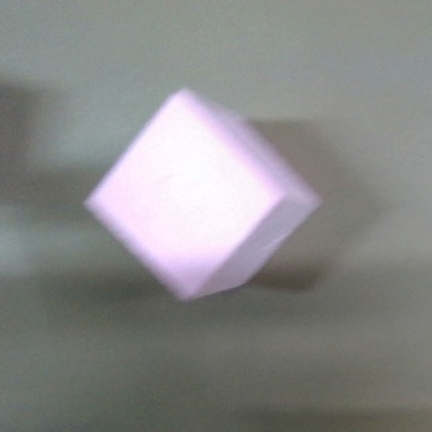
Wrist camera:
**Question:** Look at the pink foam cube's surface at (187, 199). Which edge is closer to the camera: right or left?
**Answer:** Right.

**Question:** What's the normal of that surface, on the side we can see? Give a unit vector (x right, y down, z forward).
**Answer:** [-0.43, 0.00, -0.90]

